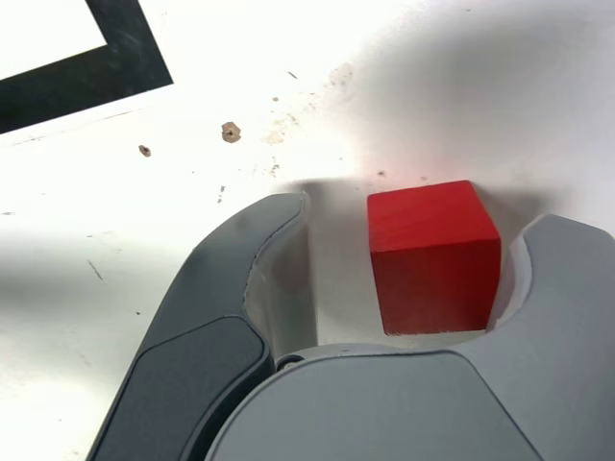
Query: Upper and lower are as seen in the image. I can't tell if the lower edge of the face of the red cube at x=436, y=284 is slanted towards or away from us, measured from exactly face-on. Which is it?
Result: Away.
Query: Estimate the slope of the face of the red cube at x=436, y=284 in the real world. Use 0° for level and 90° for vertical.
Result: 6 degrees.
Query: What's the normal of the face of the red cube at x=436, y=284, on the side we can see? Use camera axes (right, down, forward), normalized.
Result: [-0.16, 0.47, -0.87]
